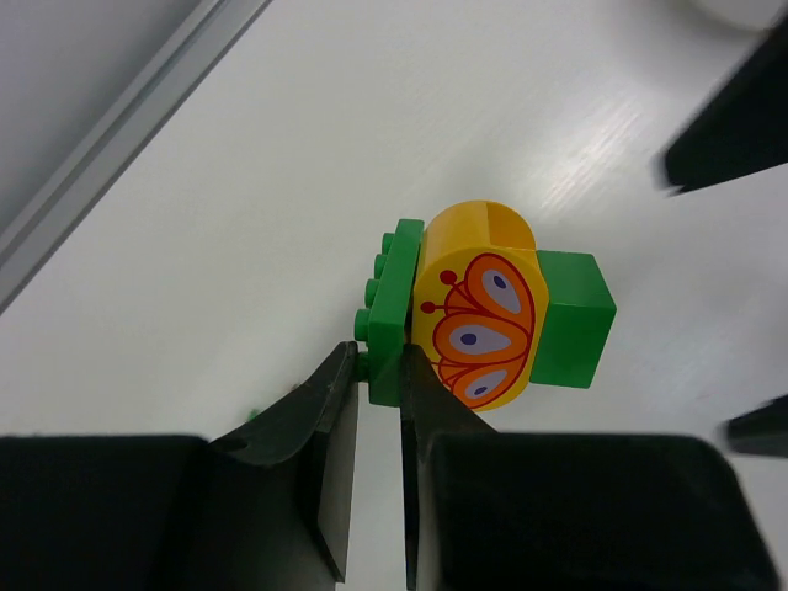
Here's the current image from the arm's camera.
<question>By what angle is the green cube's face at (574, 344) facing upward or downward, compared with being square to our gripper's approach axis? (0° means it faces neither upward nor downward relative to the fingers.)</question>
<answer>Up by 16°</answer>
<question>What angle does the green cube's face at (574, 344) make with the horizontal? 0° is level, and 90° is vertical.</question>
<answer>32°</answer>
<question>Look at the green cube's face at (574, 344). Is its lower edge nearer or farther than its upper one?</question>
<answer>Farther</answer>
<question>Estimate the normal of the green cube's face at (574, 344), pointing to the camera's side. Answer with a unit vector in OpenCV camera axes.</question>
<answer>[-0.13, 0.56, -0.82]</answer>
